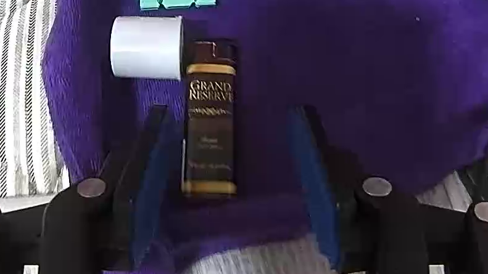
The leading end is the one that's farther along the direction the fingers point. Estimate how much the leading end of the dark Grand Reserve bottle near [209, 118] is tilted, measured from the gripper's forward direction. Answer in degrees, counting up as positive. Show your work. Ends: upper [215, 38]; lower [204, 198]
Axis, lower to upper (right, down, forward): x=0.02, y=-0.95, z=0.31
Fingers: x=-0.04, y=-0.54, z=0.84
Result: 39
